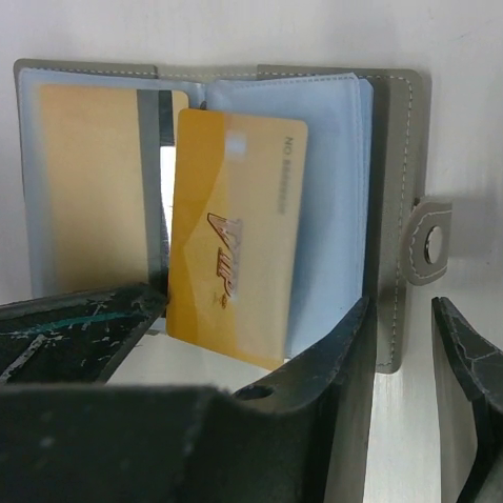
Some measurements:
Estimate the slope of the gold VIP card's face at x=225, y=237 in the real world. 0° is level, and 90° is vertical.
6 deg
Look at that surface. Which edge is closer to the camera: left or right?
right
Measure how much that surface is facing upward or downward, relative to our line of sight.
down by 7 deg
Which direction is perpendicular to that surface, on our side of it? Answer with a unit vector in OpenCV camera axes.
(-0.59, 0.12, -0.80)
